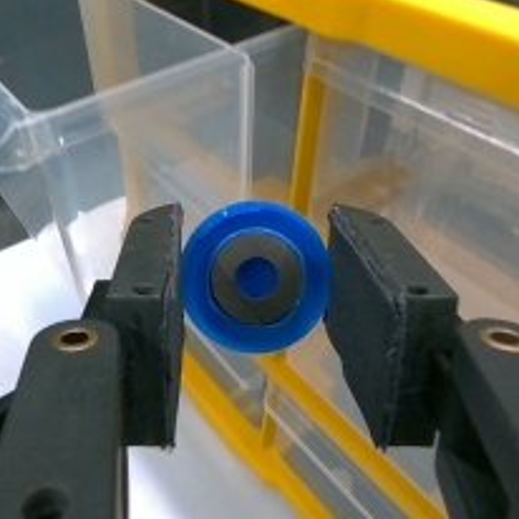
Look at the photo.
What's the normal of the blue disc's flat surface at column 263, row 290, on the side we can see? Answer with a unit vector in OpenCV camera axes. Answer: (0.12, 0.16, -0.98)
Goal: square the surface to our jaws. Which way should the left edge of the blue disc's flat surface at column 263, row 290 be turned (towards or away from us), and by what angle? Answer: Turn it away from us by 1 degree.
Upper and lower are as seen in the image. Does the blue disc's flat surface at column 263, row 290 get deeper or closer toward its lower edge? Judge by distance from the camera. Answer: Deeper.
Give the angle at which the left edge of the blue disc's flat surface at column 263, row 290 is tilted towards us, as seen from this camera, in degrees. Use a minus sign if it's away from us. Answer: 7
